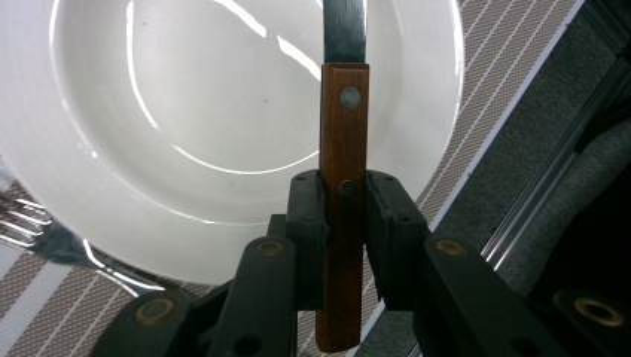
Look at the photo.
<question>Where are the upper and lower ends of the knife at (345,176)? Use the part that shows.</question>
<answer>(345,0) and (344,353)</answer>
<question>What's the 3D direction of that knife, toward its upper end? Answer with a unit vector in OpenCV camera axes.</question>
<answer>x=-0.01, y=-0.98, z=-0.21</answer>
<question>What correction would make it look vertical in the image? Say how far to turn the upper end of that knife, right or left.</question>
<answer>0 degrees</answer>
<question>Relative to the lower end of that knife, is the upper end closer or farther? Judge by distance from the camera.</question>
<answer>Closer</answer>
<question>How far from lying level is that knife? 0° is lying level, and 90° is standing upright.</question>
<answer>8 degrees</answer>
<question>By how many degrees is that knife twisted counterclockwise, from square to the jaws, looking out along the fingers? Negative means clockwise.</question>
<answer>1</answer>
